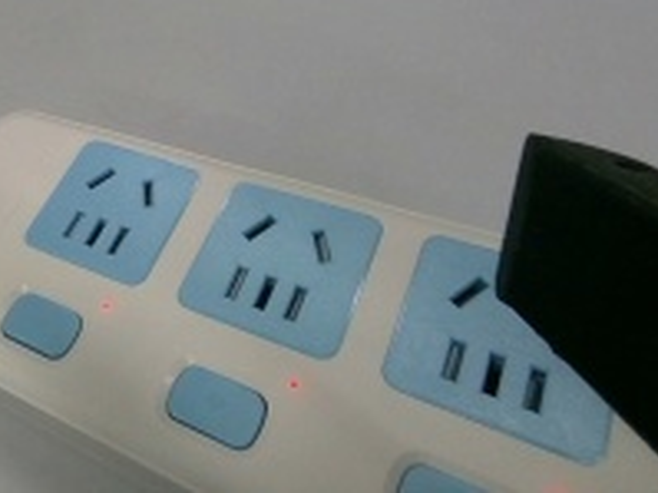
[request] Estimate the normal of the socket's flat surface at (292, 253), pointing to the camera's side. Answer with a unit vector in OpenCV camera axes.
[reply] (-0.04, -0.51, -0.86)
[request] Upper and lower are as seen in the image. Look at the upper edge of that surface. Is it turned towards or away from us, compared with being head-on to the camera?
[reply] Away
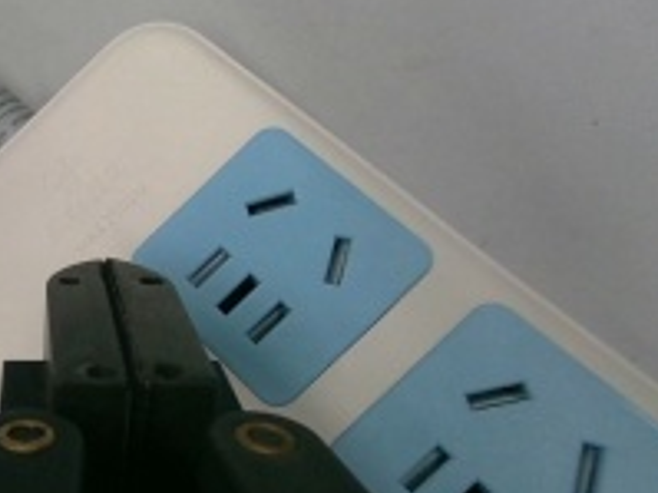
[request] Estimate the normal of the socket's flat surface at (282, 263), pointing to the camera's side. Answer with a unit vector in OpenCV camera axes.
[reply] (0.07, -0.27, -0.96)
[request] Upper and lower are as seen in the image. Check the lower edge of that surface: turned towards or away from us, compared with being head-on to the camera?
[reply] Towards
